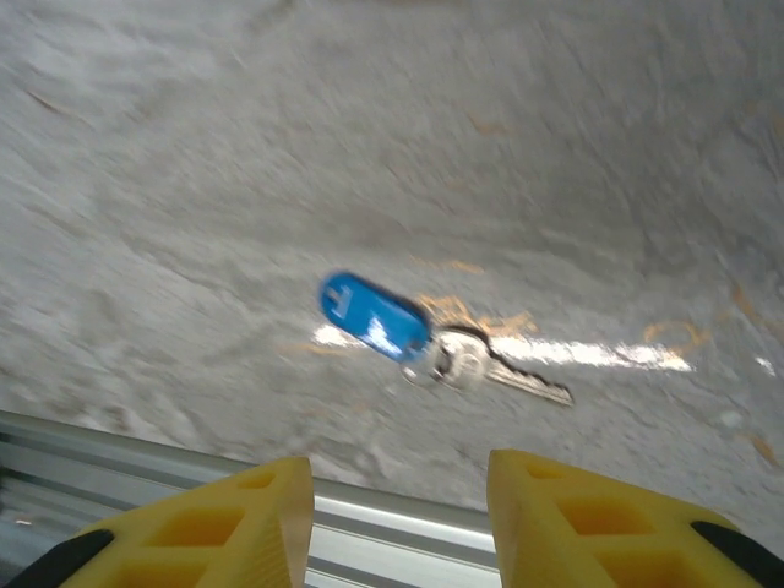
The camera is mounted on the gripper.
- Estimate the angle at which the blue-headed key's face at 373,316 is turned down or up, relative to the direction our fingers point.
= 14° up
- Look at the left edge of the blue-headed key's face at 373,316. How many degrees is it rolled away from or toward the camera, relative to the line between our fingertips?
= 24° away
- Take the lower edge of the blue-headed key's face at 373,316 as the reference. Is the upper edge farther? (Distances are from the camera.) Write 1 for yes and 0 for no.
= 0
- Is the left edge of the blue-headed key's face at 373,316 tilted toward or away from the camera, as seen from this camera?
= away
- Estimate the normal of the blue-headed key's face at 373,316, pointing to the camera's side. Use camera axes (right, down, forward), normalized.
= [-0.41, 0.19, -0.89]
